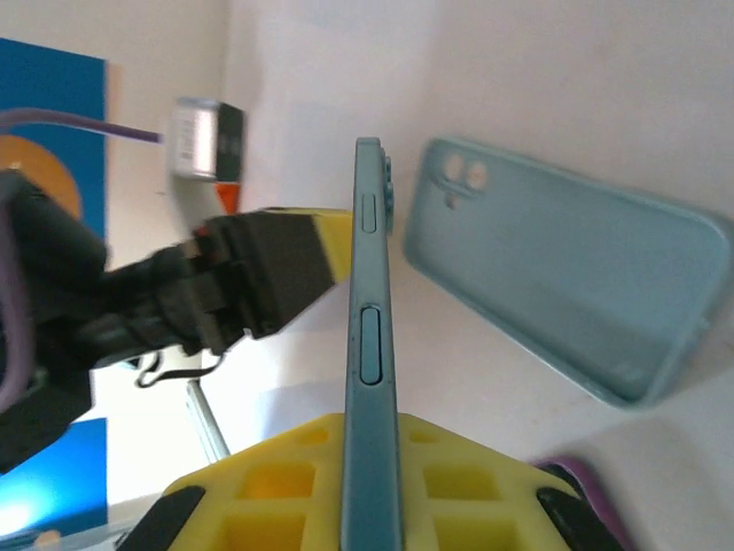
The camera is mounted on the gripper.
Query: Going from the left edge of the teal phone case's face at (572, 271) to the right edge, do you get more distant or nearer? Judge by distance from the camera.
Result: nearer
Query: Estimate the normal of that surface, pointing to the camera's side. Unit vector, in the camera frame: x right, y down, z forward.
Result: x=-0.83, y=0.02, z=-0.56
